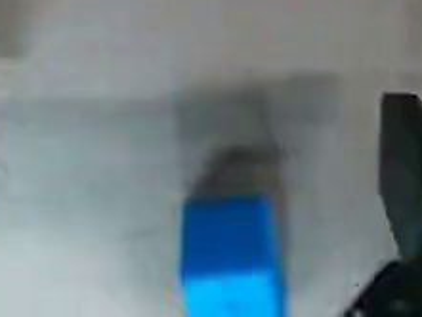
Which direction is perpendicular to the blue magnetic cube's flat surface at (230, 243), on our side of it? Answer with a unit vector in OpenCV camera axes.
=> [-0.11, -0.74, -0.66]
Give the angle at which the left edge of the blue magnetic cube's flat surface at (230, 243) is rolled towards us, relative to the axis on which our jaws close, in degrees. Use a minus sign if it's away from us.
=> -5
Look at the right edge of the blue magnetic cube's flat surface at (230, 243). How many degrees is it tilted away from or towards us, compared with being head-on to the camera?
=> towards us by 8 deg
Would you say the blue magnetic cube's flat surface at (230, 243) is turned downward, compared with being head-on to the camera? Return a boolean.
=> false
